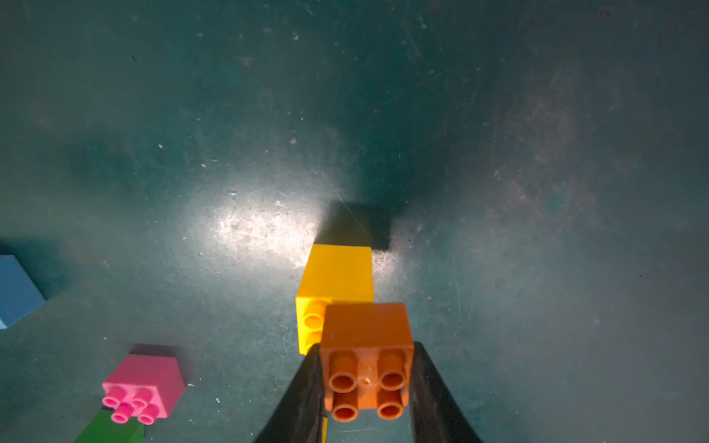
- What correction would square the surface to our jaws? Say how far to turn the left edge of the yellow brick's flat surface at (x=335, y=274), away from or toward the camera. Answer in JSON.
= {"turn": "away", "degrees": 5}
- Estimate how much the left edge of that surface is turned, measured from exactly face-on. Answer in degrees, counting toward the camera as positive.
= 5
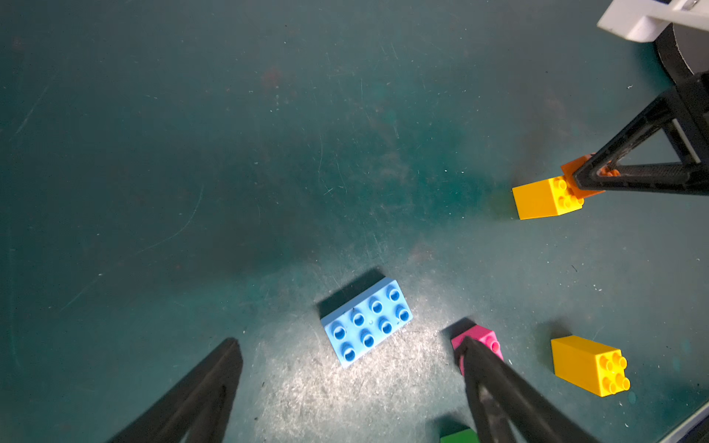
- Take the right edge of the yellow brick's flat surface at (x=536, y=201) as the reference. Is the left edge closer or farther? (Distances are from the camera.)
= farther
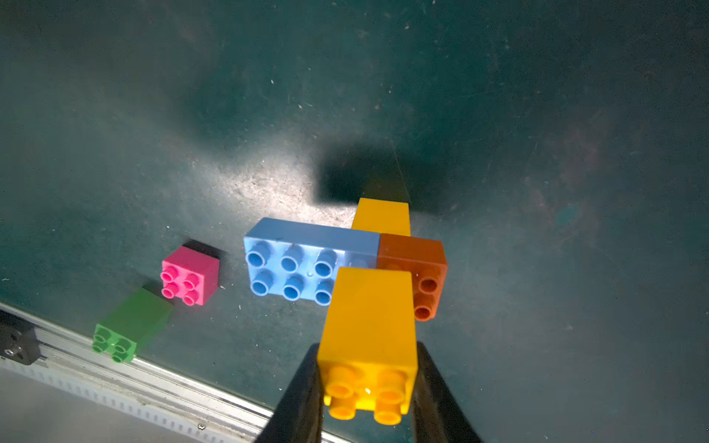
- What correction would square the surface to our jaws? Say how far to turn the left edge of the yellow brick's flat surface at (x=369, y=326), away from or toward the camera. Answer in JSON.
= {"turn": "away", "degrees": 1}
